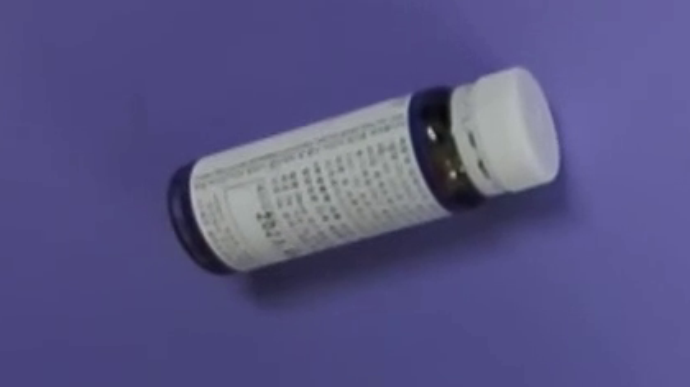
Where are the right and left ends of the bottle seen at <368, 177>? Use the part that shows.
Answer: <552, 118> and <177, 238>
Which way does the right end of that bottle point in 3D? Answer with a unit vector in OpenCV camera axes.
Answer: x=0.86, y=-0.30, z=-0.41
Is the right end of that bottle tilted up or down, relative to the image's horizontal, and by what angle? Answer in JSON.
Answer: {"direction": "up", "degrees": 18}
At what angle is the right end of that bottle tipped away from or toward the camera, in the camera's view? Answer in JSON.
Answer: {"direction": "toward", "degrees": 24}
